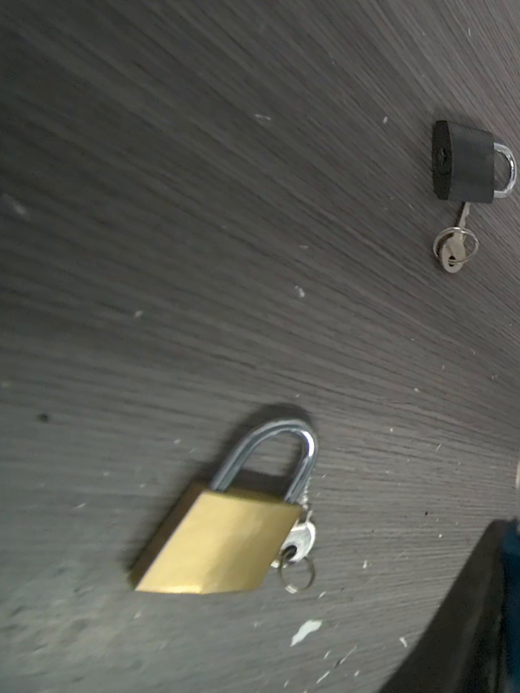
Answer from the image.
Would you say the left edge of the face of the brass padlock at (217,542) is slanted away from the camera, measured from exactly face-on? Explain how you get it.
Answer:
Normal (right, down, forward): (0.36, 0.20, -0.91)
Result: No.
